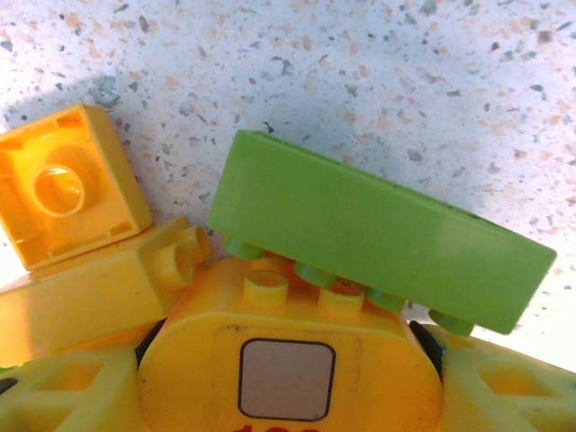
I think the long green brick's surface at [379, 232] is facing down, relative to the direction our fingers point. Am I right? no
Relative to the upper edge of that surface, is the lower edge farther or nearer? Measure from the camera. farther
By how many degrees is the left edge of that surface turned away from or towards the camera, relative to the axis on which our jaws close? 1° towards
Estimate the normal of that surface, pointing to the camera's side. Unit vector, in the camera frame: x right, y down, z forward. (-0.01, 0.20, -0.98)
